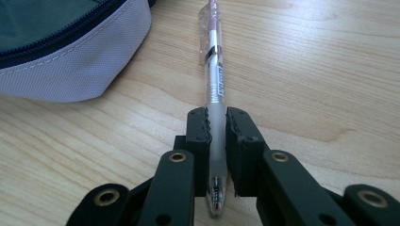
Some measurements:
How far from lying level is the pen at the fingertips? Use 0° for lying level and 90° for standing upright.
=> 3 degrees
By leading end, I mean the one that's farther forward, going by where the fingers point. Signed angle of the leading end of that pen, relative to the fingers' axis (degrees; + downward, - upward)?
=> -48
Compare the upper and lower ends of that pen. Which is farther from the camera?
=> the upper end
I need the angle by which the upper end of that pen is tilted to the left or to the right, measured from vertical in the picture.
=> to the left by 3 degrees
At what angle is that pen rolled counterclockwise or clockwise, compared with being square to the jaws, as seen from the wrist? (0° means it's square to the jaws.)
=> counterclockwise by 2 degrees
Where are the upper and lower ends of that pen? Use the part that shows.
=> column 209, row 0 and column 220, row 214
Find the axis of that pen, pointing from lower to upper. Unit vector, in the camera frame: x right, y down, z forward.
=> (-0.02, -0.91, 0.41)
